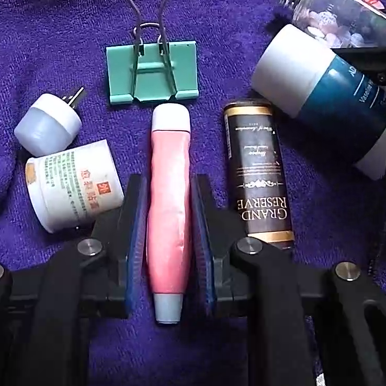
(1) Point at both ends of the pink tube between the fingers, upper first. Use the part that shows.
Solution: (172, 103) and (166, 323)
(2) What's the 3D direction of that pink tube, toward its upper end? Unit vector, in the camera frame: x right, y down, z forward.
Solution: x=-0.01, y=-0.96, z=0.27
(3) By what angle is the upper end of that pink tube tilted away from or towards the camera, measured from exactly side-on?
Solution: Away by 13°
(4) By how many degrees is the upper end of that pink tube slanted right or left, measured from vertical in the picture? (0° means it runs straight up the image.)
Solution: Right by 1°
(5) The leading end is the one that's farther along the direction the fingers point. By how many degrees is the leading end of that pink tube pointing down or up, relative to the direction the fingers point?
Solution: Up by 43°
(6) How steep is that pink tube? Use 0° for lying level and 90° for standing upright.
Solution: 2°
